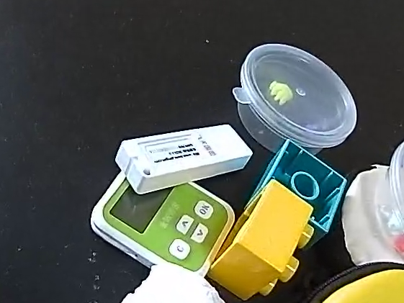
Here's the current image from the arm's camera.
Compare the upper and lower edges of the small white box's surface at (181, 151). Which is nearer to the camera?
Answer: Lower.
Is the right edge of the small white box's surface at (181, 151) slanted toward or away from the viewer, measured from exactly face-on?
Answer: Away.
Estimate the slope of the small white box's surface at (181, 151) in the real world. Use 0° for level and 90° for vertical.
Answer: 10°.
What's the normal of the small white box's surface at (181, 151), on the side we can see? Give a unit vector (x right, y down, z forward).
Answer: (0.38, -0.66, -0.64)
